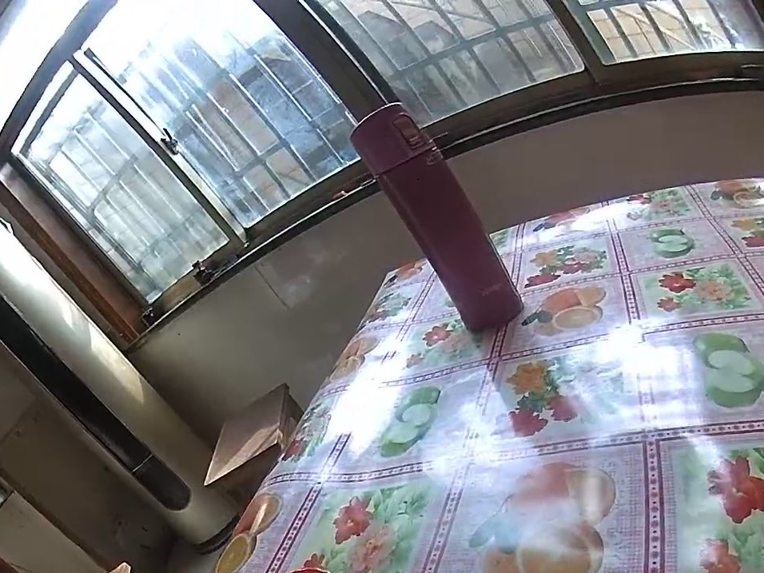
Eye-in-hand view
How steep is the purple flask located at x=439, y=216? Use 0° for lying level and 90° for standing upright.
88°

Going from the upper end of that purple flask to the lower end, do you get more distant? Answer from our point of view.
yes

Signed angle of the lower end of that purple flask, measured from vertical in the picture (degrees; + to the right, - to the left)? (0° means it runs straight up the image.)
31

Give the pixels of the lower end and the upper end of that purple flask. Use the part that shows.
x=498, y=326 and x=370, y=113

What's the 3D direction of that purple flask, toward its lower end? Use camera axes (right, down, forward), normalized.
x=0.50, y=0.82, z=0.28

